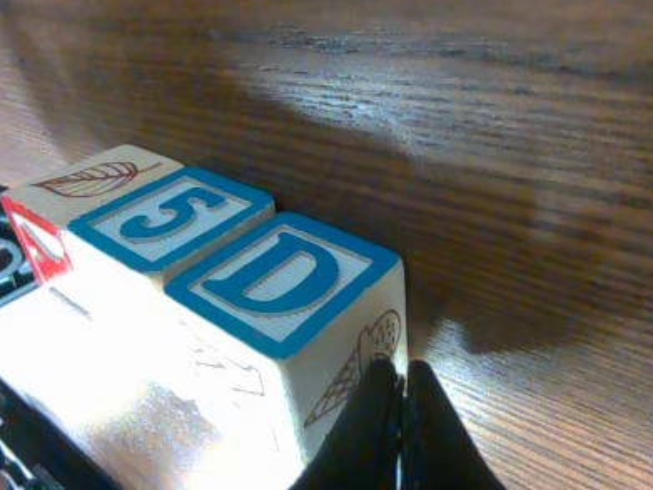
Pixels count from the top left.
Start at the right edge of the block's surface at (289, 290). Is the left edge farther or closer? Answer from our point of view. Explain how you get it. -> Normal (right, down, forward): [-0.10, -0.82, -0.56]
Result: Farther
